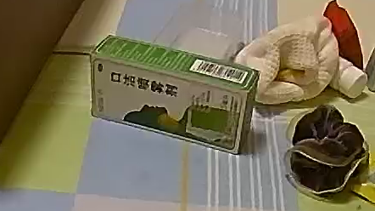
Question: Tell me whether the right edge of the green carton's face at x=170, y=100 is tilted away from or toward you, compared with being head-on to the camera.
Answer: toward

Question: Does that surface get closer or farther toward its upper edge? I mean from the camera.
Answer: closer

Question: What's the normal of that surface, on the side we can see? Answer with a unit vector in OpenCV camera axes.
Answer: [-0.31, 0.51, -0.80]

